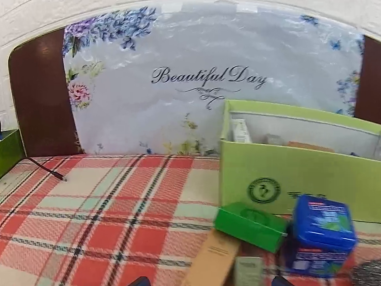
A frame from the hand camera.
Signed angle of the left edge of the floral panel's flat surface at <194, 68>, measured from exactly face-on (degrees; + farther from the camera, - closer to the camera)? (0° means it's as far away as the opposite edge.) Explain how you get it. Normal (right, down, forward): (-0.14, 0.38, -0.91)
Result: 7
